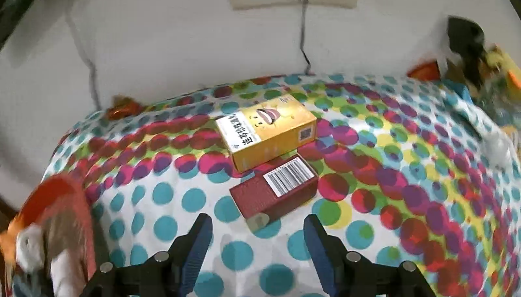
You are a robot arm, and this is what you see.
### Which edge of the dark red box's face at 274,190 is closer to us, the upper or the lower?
lower

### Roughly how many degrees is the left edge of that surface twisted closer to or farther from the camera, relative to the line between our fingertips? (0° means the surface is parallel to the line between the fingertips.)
7° farther

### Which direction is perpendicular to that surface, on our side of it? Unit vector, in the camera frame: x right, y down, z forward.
(-0.10, -0.65, -0.75)

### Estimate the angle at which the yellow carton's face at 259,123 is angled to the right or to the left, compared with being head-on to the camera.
8° left

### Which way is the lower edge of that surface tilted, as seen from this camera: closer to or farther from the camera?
closer

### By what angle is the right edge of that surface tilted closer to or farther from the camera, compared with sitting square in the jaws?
6° closer

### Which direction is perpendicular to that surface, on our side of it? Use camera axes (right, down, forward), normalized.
(-0.09, -0.66, -0.75)

